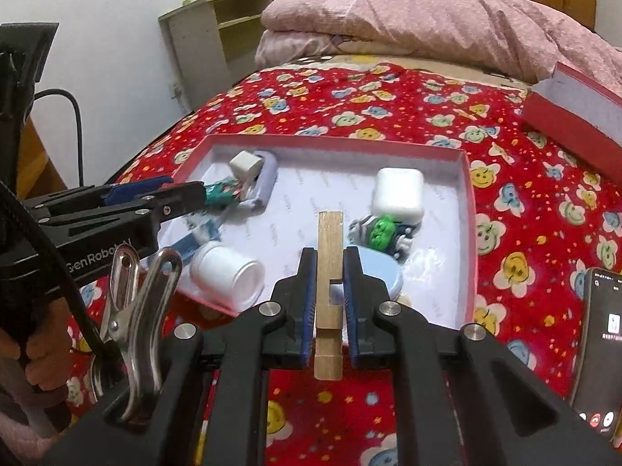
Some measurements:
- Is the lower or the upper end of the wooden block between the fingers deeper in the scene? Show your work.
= Ends: lower (328, 380); upper (328, 212)
Axis, upper to lower (right, down, forward): x=-0.03, y=0.93, z=-0.36
Result: The upper end.
